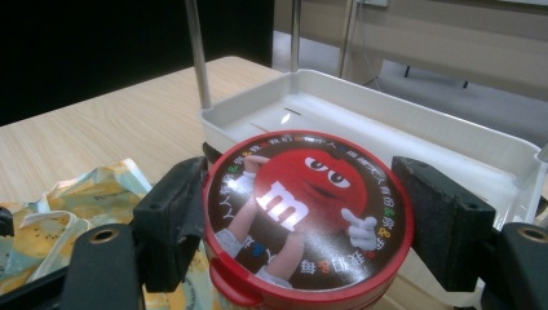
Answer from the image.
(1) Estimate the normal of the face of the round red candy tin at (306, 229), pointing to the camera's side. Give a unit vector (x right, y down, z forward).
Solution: (0.06, -0.71, -0.71)
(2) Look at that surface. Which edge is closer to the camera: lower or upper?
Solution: Lower
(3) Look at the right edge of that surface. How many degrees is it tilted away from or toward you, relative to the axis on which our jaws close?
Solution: 3° away
